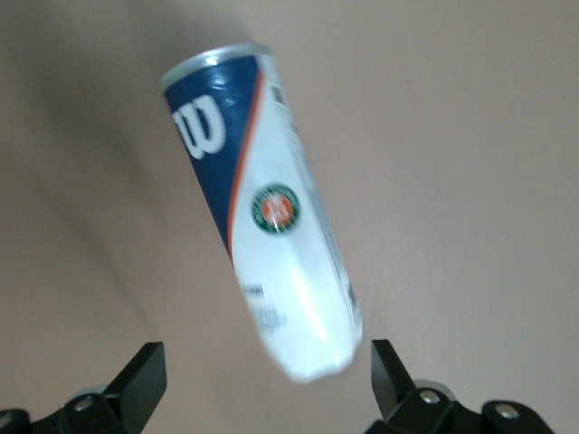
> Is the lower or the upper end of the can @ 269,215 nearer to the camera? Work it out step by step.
Ends: lower 325,376; upper 212,49
Axis, upper to lower (right, down, forward): (0.32, 0.94, 0.16)
Result: the upper end
